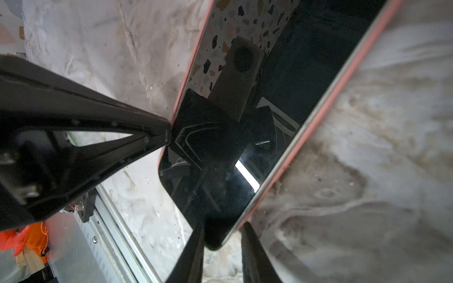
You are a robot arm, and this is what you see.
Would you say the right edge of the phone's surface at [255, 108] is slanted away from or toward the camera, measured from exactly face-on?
toward the camera
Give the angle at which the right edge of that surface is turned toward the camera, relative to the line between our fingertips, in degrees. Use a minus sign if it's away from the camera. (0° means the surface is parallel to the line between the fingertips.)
31
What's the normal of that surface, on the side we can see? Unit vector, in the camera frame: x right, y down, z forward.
[-0.50, 0.06, -0.87]
